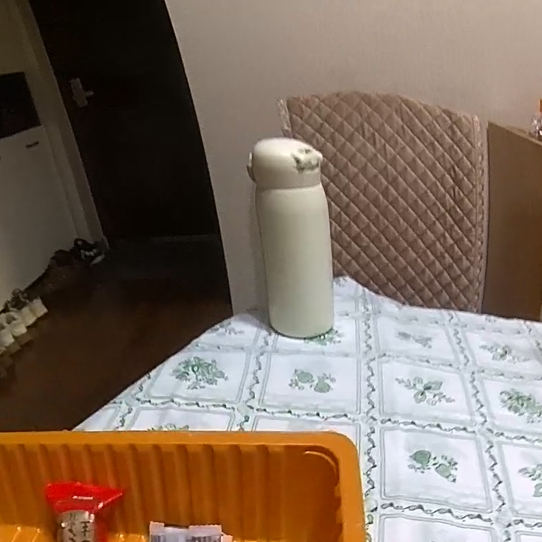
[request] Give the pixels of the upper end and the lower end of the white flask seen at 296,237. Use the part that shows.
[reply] 284,137 and 301,338
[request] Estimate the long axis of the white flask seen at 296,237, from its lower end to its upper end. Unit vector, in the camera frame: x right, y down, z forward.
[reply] x=-0.05, y=-0.93, z=-0.37
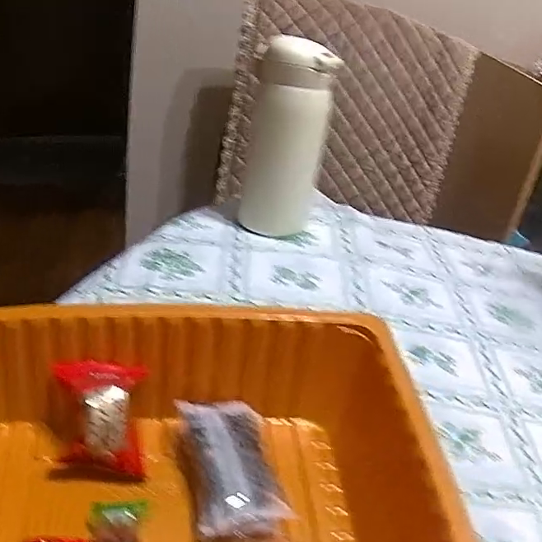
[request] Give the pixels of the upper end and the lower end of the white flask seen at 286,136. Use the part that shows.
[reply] 301,37 and 272,236
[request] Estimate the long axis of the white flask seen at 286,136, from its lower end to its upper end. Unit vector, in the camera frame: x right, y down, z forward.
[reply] x=0.12, y=-0.87, z=-0.47
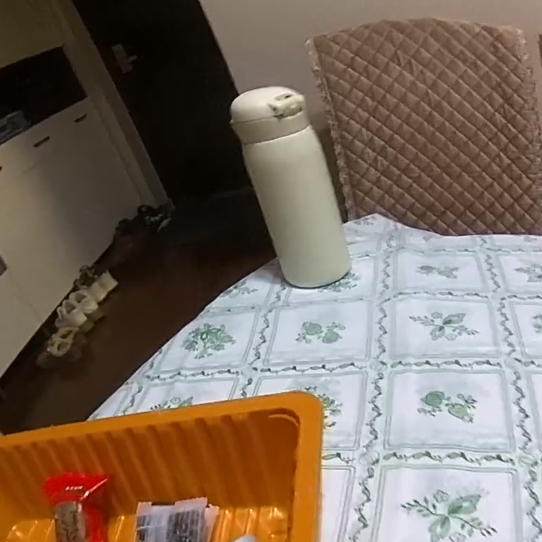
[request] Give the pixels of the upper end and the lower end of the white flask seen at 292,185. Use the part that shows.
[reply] 254,89 and 324,285
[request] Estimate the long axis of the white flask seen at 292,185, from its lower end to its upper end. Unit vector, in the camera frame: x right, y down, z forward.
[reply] x=-0.30, y=-0.85, z=-0.44
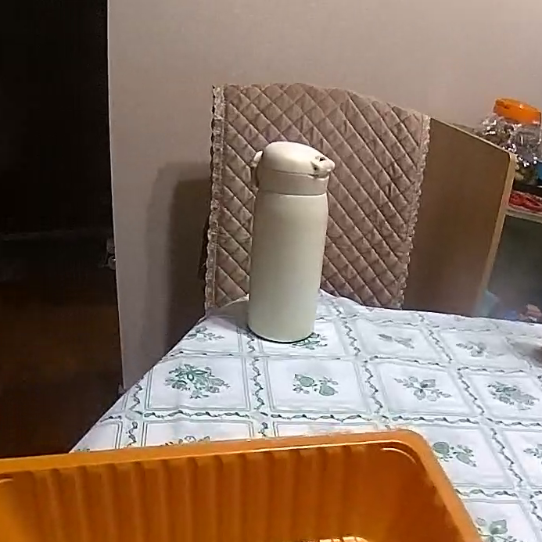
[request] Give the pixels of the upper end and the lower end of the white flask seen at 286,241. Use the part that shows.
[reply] 294,142 and 277,341
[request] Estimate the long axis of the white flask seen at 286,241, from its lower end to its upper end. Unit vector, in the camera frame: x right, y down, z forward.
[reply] x=0.08, y=-0.93, z=-0.37
